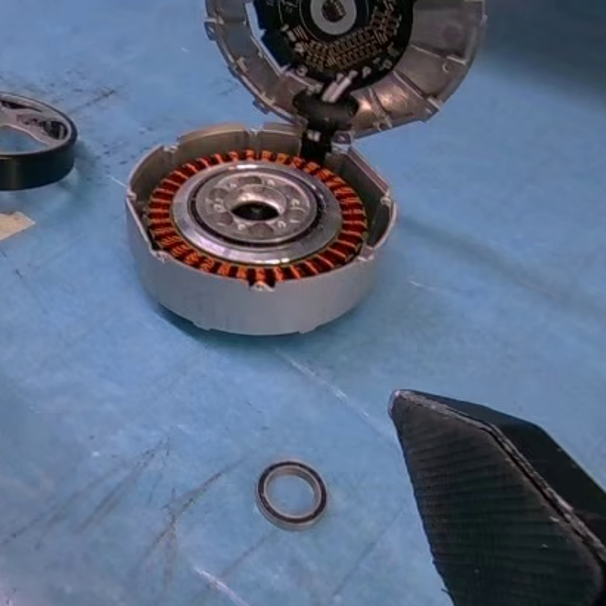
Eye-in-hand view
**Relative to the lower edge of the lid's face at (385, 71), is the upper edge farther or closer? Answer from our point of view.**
Closer

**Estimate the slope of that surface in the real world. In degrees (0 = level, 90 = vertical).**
83 degrees

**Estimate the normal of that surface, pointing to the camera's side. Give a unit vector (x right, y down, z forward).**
x=-0.20, y=0.59, z=-0.78

